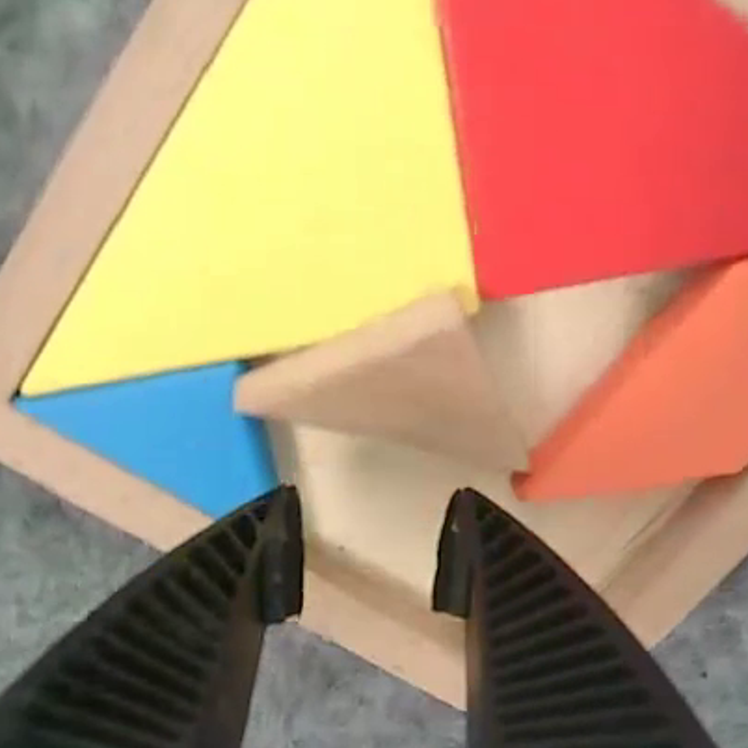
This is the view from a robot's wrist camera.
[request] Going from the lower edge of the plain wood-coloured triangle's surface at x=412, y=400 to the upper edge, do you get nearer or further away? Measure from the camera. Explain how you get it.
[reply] Normal (right, down, forward): x=0.00, y=0.60, z=-0.80
Result: nearer
